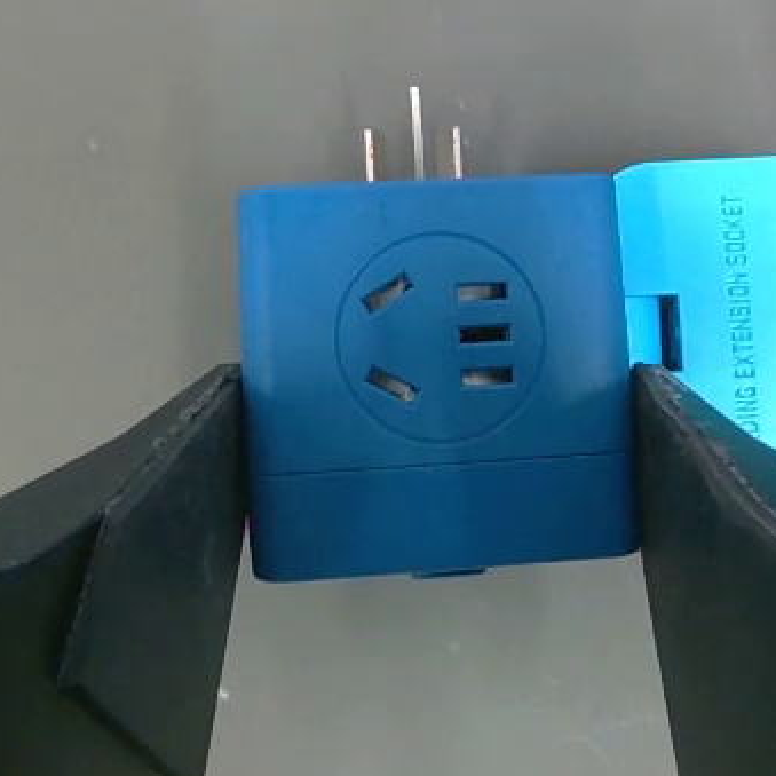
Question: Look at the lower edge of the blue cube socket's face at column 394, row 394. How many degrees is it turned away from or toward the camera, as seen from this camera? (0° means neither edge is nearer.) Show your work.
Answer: Normal (right, down, forward): [0.00, 0.04, -1.00]
Result: 3 deg away

